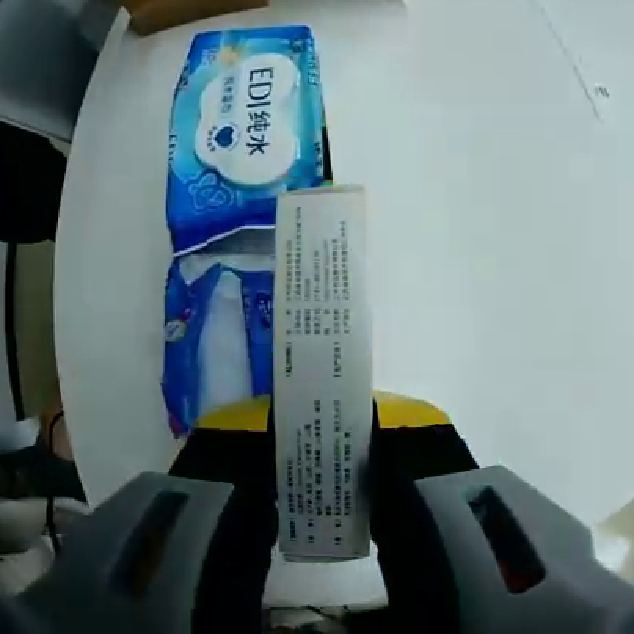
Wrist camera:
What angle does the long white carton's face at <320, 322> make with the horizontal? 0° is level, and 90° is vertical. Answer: 10°
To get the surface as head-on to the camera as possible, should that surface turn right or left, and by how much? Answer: turn it 6° right
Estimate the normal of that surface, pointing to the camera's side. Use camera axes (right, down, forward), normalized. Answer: (-0.11, -0.15, -0.98)
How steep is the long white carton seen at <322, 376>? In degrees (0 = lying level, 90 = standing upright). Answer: 10°
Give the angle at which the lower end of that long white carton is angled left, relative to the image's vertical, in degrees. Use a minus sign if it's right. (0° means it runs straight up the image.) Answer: -1
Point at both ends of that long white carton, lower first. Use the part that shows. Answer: <324, 560> and <319, 187>
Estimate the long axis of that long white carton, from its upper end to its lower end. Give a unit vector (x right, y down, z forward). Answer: (0.01, 0.99, -0.17)
